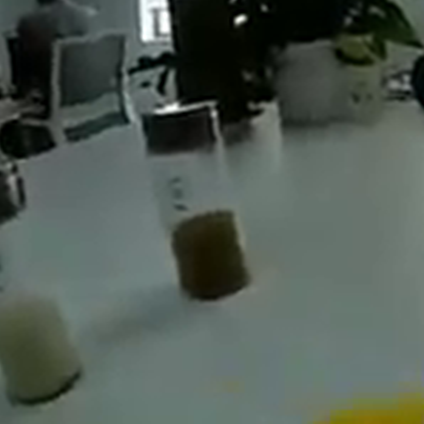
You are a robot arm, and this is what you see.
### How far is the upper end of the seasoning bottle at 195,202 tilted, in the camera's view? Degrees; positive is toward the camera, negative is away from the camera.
15

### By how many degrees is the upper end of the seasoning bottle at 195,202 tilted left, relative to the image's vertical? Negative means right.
14

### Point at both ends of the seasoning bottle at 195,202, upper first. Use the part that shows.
174,105 and 222,297

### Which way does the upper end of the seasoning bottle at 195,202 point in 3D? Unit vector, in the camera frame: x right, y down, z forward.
(-0.24, -0.93, -0.27)

